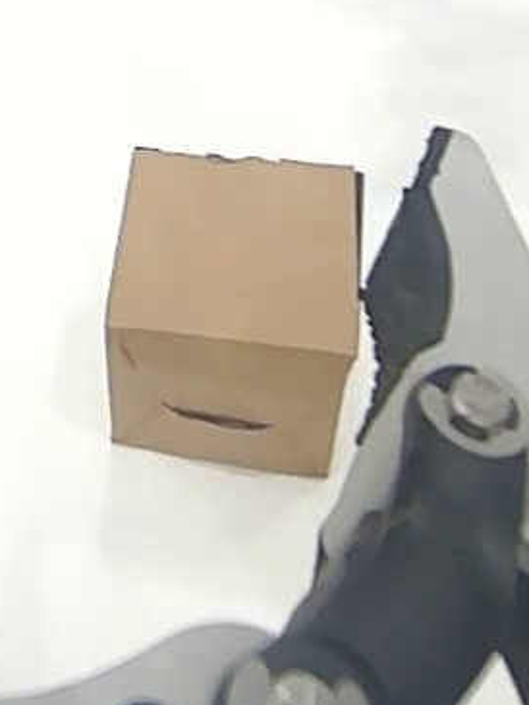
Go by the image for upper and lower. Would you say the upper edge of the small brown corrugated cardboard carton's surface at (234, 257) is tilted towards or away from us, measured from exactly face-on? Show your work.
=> Normal (right, down, forward): [0.04, -0.48, -0.88]
Result: away
